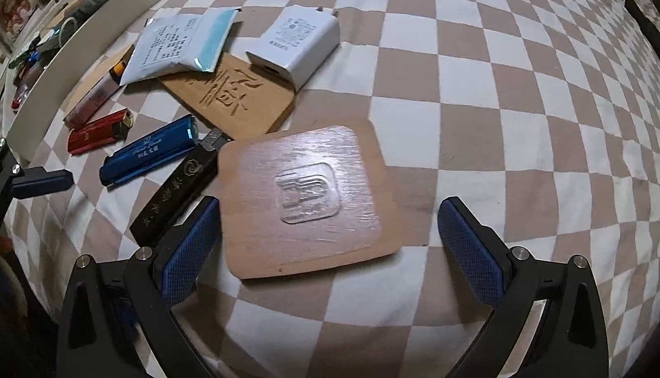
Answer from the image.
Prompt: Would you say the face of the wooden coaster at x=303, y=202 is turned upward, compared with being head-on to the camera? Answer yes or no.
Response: Yes.

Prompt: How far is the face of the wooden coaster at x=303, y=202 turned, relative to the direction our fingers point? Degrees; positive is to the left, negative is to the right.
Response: 2

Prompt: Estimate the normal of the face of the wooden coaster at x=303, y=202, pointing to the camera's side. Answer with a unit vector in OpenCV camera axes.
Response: [-0.03, -0.23, -0.97]

